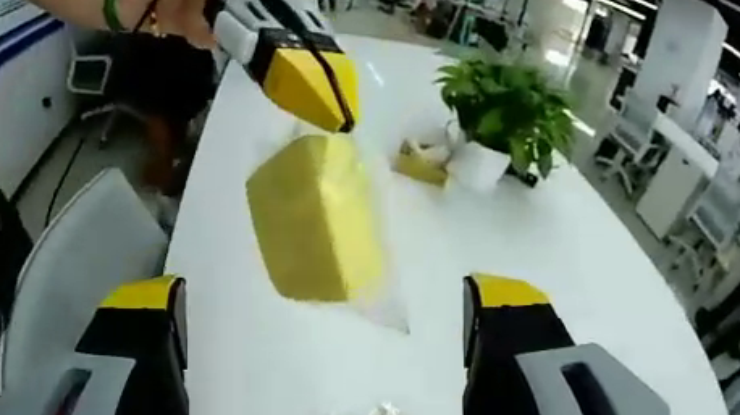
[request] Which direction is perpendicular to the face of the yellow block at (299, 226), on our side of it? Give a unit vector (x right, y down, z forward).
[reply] (-0.60, 0.15, -0.79)
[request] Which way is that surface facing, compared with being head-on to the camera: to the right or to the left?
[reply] Left
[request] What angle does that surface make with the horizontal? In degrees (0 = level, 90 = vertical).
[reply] 74°
